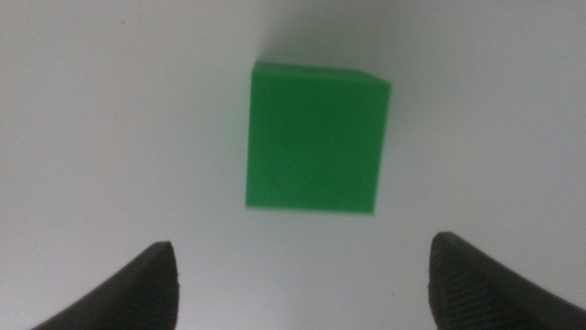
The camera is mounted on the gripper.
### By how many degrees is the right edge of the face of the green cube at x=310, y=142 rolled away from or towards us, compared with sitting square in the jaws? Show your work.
Normal (right, down, forward): (0.11, 0.25, -0.96)
Line between the fingertips: (1.00, -0.04, -0.01)
Result: 6° away.

